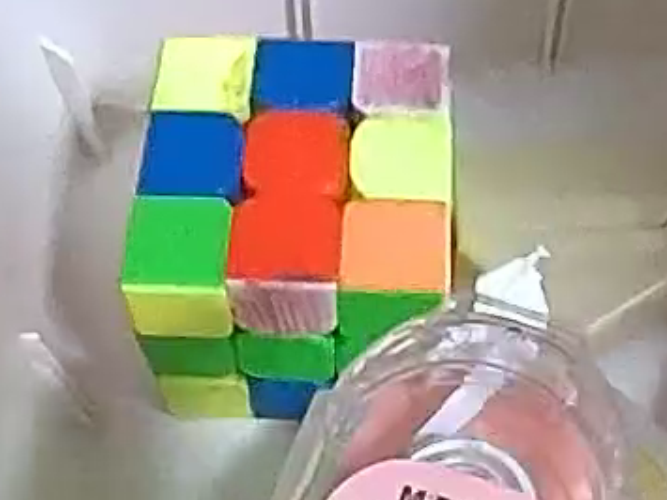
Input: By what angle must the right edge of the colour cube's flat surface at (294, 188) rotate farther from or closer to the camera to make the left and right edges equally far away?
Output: Turn it farther from the camera by 4 degrees.
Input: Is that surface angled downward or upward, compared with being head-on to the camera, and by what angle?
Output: Upward by 33 degrees.
